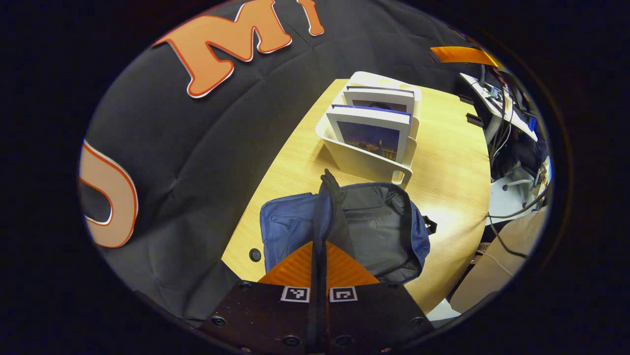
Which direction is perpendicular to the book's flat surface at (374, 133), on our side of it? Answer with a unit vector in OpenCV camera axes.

(-0.47, 0.85, -0.25)

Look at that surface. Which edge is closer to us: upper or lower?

Upper.

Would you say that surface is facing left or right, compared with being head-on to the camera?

Left.

